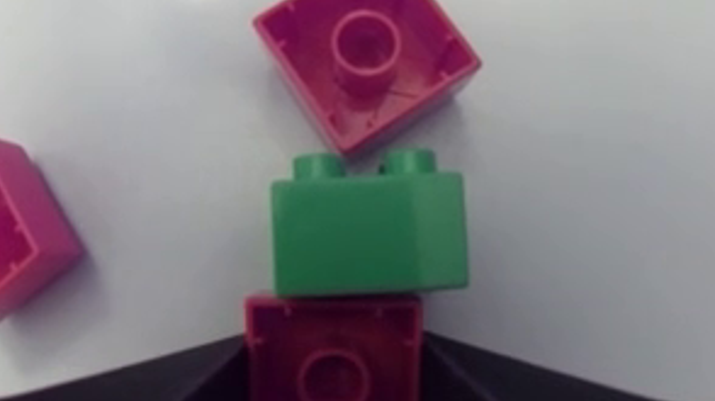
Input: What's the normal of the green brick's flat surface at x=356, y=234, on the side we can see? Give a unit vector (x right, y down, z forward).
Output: [0.00, -0.05, -1.00]
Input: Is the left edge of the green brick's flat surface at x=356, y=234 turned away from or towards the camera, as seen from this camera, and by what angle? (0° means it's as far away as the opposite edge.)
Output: 0 degrees
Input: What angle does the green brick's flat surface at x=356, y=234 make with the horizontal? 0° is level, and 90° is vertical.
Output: 1 degree
